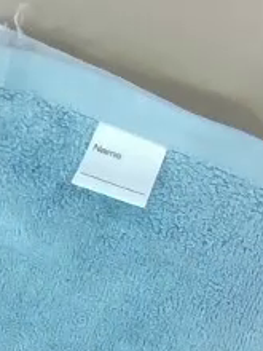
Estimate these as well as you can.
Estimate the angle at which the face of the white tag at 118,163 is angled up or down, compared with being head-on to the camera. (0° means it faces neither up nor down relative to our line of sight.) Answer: up by 8°
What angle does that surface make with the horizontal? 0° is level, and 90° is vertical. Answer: 6°
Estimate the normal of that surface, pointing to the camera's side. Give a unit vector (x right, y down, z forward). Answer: (0.04, -0.12, -0.99)
